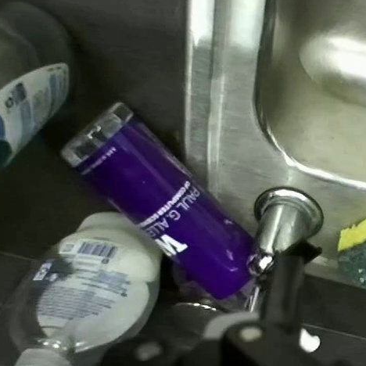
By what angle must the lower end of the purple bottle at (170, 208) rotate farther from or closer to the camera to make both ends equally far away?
Turn it closer to the camera by 11 degrees
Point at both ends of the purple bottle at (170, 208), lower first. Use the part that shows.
(244, 286) and (90, 122)
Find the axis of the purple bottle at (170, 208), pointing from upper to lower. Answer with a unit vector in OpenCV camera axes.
x=0.65, y=0.74, z=0.17
